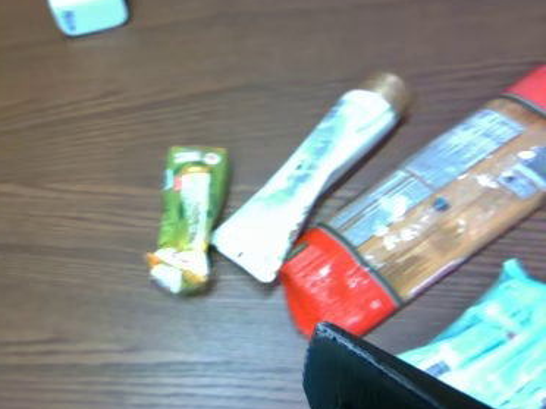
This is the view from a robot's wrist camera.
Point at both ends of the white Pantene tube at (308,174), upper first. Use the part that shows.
(397,77) and (230,260)
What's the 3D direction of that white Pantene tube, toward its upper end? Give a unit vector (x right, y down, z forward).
x=0.64, y=-0.75, z=0.18
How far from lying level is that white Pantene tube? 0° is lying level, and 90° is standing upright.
5 degrees
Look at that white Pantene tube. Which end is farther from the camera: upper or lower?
the upper end
